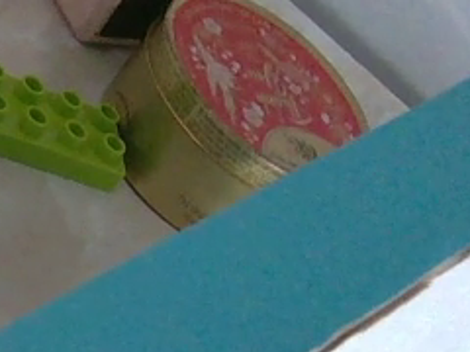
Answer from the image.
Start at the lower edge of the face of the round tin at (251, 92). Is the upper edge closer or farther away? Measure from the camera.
farther away
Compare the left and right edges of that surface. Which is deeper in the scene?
the right edge
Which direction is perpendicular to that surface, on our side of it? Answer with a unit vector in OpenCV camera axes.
x=0.65, y=-0.60, z=-0.46
